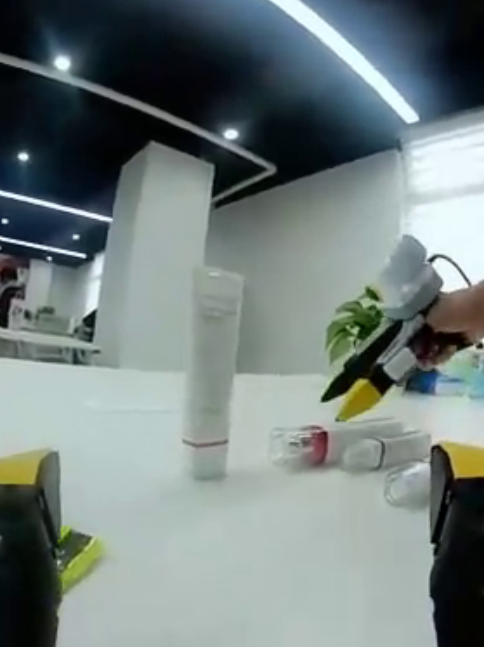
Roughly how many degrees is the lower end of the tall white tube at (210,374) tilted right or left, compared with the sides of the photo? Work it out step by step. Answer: Ends: lower (201,479); upper (221,268)
Result: Left by 5°
